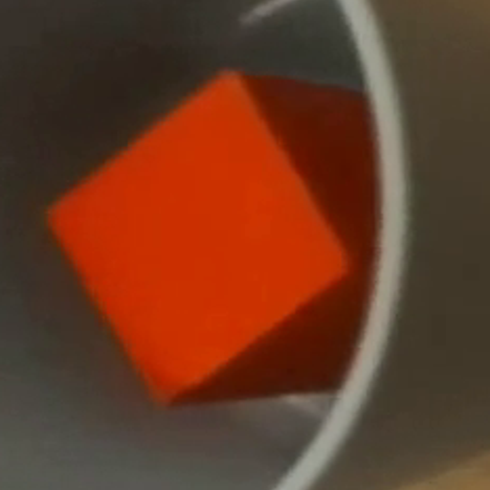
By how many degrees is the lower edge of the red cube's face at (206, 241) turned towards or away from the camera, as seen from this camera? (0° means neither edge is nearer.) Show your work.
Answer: Normal (right, down, forward): x=-0.62, y=-0.01, z=-0.79
Result: Towards the camera by 1 degree.
